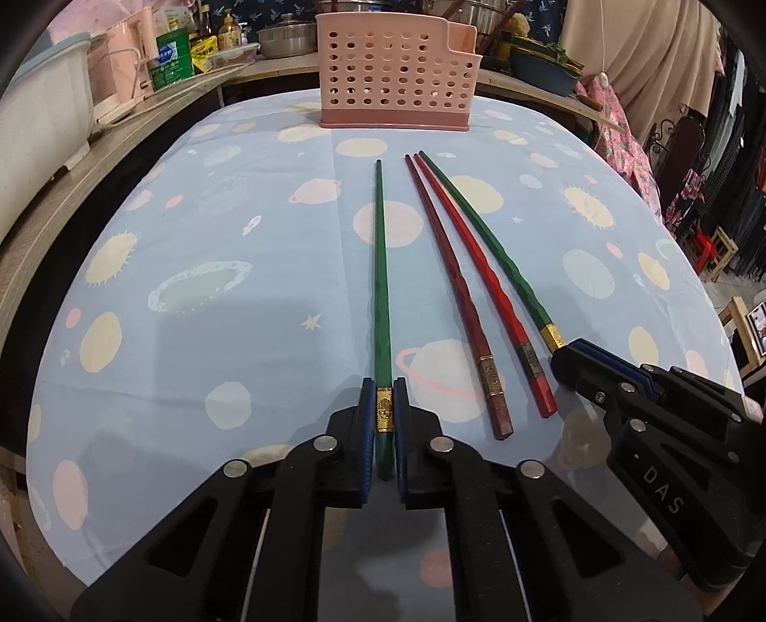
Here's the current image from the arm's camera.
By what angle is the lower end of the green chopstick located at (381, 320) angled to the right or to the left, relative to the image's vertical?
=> 1 degree to the right
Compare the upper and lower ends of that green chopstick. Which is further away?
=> the upper end
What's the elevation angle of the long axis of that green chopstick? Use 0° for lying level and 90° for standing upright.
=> 1 degree
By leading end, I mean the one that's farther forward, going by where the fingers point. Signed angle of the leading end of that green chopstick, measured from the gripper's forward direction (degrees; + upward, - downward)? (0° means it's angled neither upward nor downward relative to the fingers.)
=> 40
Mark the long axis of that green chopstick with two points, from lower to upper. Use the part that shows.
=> (385, 480) and (378, 160)
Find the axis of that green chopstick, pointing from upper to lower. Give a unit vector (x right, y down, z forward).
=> (0.02, 0.83, -0.56)
